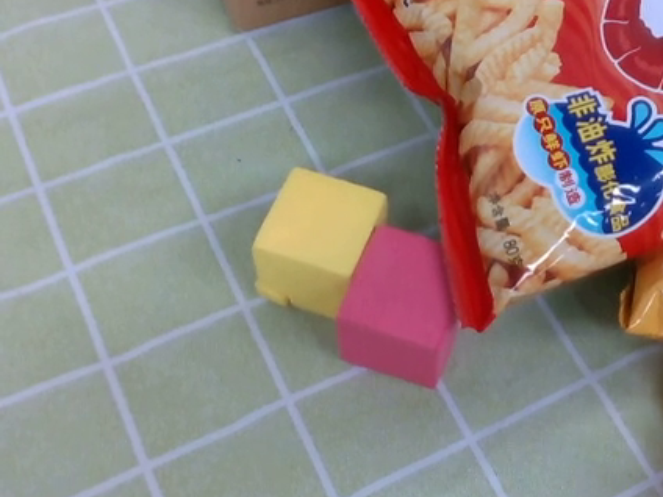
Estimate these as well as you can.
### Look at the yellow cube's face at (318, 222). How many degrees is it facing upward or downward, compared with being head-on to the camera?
31° up

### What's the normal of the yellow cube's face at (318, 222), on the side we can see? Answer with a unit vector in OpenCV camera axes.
[-0.07, -0.50, -0.87]

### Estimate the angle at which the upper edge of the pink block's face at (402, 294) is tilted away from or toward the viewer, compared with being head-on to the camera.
26° away

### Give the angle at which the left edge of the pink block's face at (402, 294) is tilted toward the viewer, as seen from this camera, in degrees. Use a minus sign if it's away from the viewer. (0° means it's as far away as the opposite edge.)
-2

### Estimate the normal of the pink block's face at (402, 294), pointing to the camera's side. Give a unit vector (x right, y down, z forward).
[-0.09, -0.48, -0.87]

